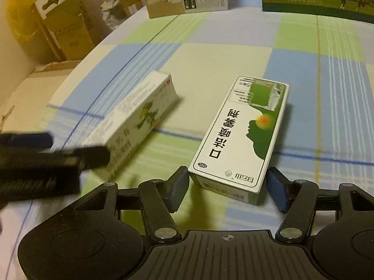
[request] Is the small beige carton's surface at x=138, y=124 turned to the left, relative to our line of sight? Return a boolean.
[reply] false
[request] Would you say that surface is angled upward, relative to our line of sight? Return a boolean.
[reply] false
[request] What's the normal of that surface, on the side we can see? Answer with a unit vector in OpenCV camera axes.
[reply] [0.78, 0.35, -0.52]
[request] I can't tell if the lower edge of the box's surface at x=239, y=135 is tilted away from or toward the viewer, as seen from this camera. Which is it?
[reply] toward the viewer
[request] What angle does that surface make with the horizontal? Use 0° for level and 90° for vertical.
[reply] 3°
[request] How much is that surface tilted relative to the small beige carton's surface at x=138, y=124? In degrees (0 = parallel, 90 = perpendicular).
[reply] 86°
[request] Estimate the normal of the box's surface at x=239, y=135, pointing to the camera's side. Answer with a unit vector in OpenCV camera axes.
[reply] [-0.21, -0.52, -0.83]
